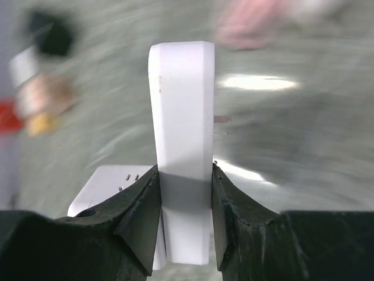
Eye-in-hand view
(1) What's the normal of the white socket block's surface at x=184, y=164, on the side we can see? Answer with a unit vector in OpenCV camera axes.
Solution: [-0.12, 0.46, -0.88]
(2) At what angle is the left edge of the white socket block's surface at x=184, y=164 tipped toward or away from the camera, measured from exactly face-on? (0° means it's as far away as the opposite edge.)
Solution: away by 9°
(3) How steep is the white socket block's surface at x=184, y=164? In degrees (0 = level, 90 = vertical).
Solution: 34°
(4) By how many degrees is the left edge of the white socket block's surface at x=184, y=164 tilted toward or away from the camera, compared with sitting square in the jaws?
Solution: away by 5°
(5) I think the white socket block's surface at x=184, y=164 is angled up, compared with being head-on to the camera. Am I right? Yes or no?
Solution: no
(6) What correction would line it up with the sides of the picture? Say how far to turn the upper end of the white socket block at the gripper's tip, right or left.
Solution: turn it right by 2°
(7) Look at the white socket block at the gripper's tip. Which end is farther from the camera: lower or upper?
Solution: lower
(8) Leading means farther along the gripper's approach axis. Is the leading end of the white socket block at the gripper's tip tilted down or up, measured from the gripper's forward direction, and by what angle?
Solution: up by 67°
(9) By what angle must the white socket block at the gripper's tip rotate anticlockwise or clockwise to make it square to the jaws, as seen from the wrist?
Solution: turn it clockwise by 1°
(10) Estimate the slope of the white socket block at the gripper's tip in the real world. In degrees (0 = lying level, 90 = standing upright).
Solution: 17°
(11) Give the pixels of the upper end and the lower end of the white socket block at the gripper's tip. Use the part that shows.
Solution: x=179, y=41 and x=189, y=265
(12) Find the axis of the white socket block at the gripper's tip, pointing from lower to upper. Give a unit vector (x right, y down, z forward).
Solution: [-0.03, -0.89, -0.46]
